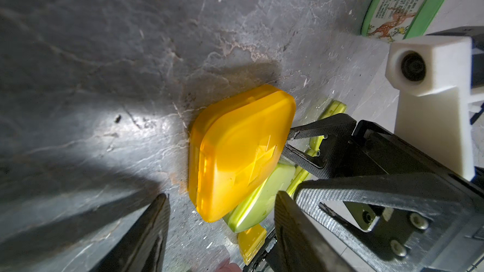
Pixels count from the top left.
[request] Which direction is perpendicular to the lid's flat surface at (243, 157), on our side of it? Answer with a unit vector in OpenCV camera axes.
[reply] x=0.71, y=0.49, z=-0.50
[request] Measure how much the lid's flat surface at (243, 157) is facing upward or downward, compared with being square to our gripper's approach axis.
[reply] 4 degrees down
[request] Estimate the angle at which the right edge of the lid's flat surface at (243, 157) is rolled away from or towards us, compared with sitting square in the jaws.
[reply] 40 degrees away
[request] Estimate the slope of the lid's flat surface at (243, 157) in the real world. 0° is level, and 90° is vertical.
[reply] 4 degrees
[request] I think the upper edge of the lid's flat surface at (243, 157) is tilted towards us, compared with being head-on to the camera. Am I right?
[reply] Yes
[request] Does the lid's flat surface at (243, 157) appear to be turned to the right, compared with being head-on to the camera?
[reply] Yes
